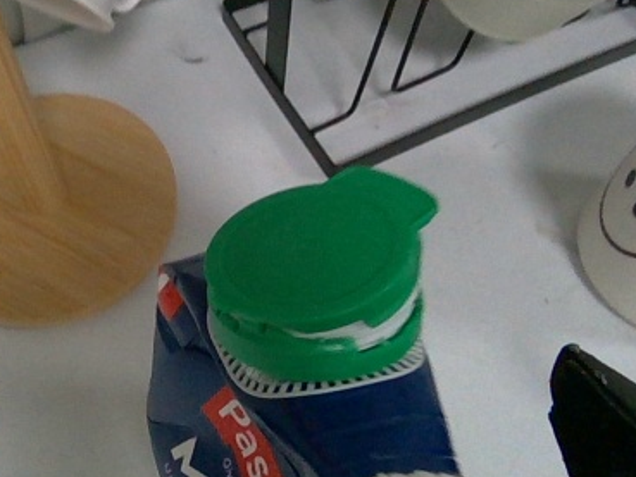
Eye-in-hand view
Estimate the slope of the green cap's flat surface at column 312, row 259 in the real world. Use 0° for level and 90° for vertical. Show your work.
Normal (right, down, forward): x=-0.16, y=-0.71, z=-0.69
Up: x=0.13, y=-0.45, z=-0.88
Result: 25°.
